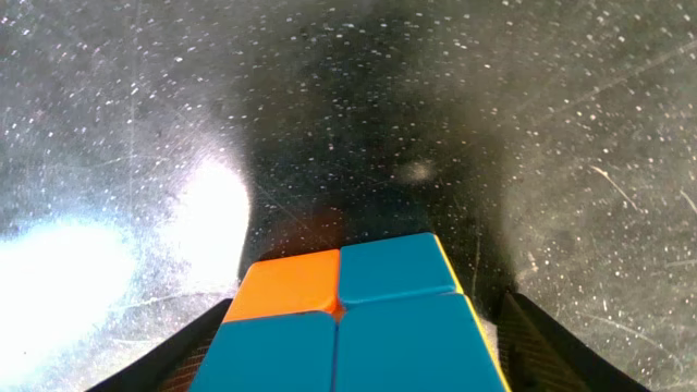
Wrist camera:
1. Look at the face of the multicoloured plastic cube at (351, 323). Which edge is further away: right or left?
The left edge.
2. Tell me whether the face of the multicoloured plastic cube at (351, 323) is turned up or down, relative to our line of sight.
Up.
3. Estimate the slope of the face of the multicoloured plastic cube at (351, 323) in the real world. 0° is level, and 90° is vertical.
87 degrees.
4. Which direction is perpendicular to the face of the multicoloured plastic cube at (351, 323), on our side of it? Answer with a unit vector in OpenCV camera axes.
[-0.17, -0.91, -0.39]
